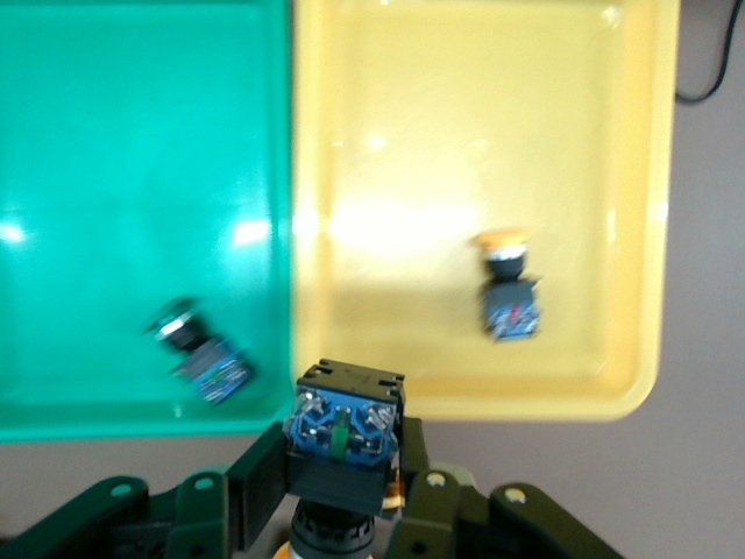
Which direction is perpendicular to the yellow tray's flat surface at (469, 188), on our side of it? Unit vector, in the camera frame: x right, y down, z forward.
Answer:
[0.02, 0.05, -1.00]
